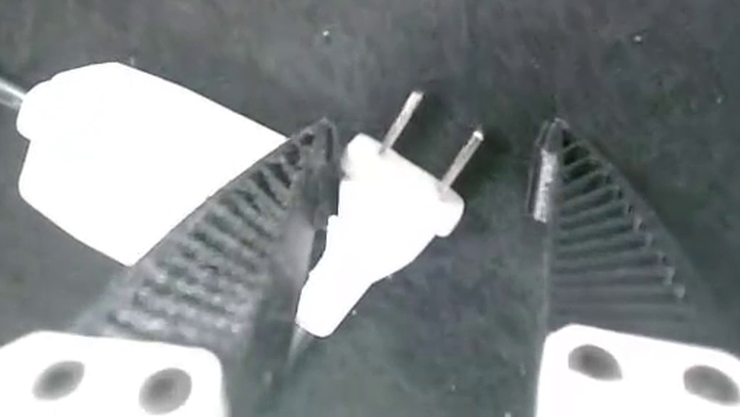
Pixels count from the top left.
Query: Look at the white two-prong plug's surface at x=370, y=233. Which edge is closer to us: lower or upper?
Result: upper
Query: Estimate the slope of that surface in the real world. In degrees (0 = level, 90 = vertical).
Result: 6 deg
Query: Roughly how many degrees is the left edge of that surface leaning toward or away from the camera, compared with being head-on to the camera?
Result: away by 14 deg
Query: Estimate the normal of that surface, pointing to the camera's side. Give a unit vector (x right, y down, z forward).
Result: [-0.22, 0.47, -0.86]
